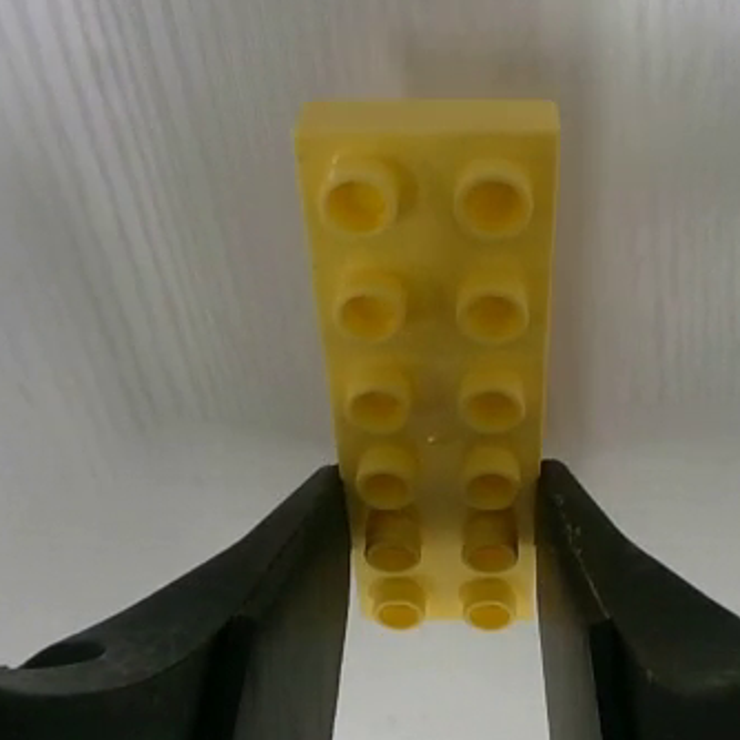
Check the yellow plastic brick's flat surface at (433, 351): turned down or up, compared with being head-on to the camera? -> down
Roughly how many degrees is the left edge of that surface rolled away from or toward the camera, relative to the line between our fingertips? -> 0 degrees
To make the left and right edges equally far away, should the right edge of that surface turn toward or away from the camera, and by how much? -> turn it 3 degrees away from the camera
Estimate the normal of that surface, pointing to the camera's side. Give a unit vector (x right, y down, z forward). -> (-0.10, 0.59, -0.80)
